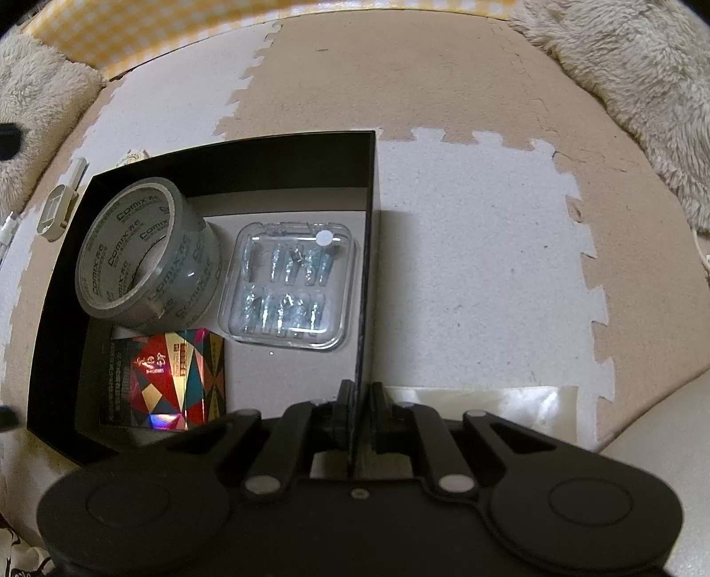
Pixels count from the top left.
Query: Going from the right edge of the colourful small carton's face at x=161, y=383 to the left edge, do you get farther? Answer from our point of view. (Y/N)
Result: Y
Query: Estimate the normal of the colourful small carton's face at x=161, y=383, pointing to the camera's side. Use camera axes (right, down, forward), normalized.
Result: [-0.10, -0.36, -0.93]
